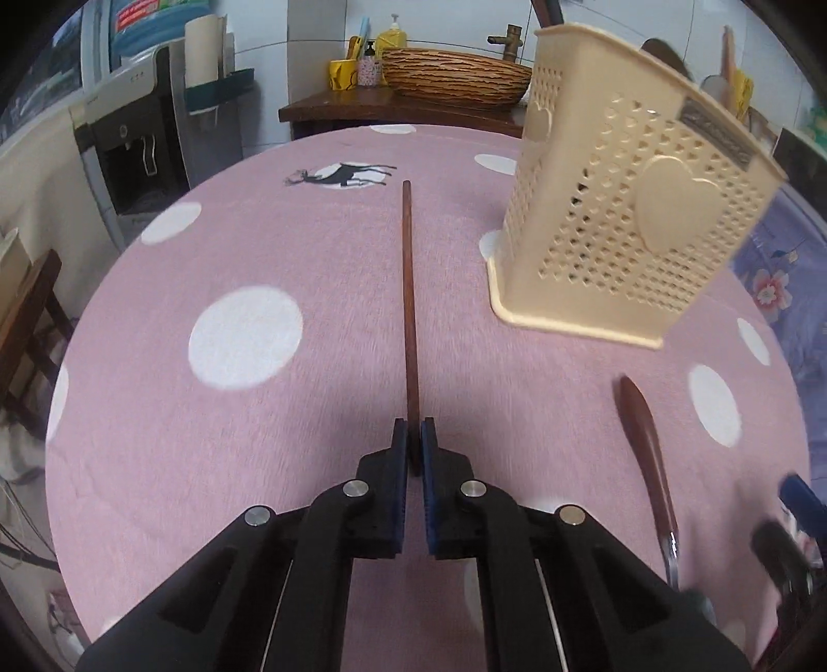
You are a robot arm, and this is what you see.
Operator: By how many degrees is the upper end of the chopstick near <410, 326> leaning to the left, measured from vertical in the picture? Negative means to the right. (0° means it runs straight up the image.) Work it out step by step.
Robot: Ends: upper <405, 180>; lower <415, 472>
Result: 2
